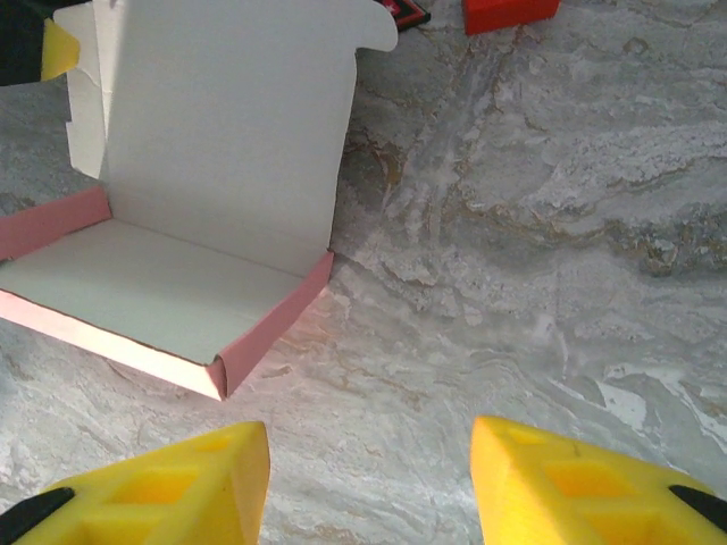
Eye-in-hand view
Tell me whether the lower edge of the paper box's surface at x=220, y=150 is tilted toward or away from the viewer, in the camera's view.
Away from the viewer
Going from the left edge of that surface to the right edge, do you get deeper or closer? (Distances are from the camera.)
Closer
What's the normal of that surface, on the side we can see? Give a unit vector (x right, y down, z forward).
x=-0.28, y=0.35, z=-0.89
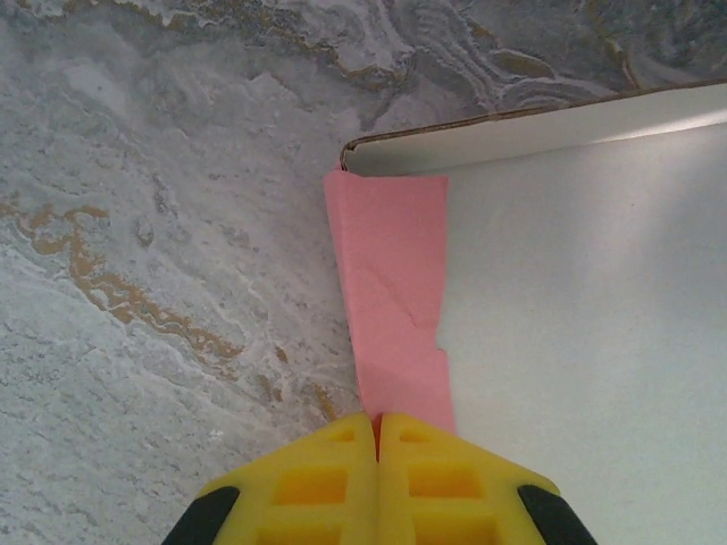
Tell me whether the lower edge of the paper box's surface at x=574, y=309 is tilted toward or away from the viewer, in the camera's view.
Away from the viewer
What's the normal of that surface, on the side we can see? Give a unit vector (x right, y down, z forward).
x=0.00, y=0.09, z=-1.00
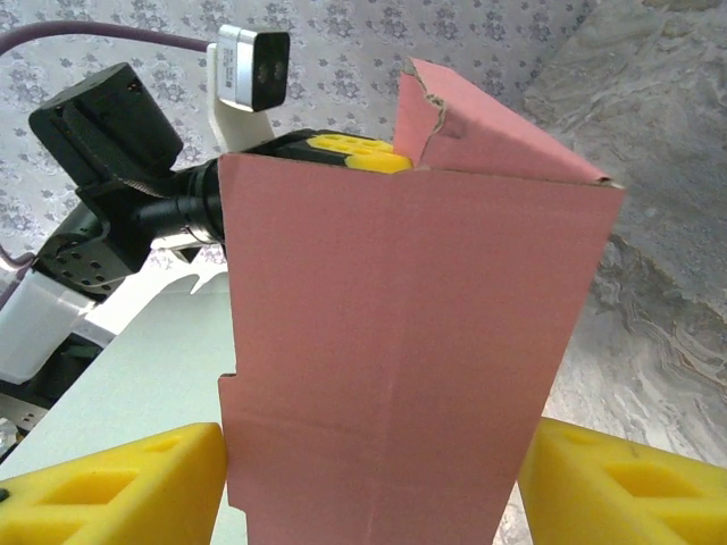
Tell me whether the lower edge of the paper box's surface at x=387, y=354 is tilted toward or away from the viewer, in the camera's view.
Away from the viewer
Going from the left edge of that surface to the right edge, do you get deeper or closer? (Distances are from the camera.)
Closer
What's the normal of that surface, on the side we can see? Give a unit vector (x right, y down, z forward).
x=-0.17, y=0.37, z=-0.91
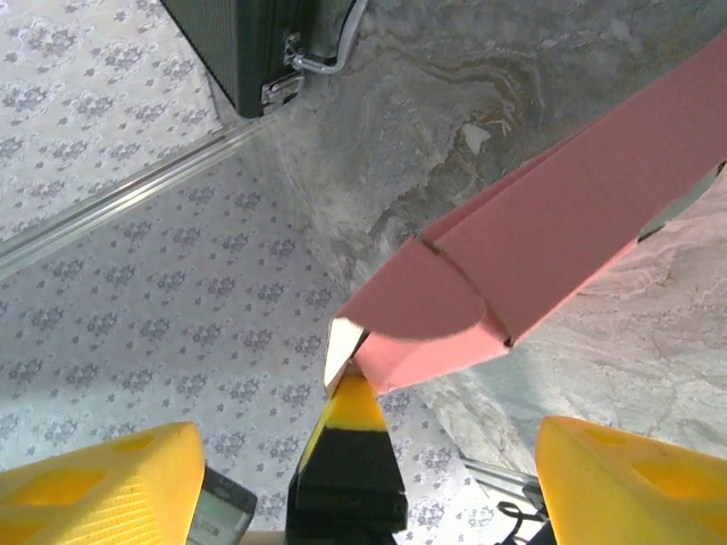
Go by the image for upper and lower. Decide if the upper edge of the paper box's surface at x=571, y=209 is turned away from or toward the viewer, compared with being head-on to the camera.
Away from the viewer
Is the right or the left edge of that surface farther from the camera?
The right edge
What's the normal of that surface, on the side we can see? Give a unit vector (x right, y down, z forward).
x=0.08, y=-0.33, z=-0.94
